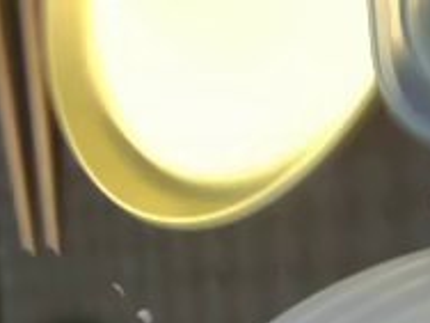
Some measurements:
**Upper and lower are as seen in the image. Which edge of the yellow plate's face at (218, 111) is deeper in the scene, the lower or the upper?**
the upper edge

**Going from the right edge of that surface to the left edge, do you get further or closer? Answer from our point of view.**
further

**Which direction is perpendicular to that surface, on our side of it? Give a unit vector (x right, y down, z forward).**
x=-0.71, y=-0.07, z=-0.70

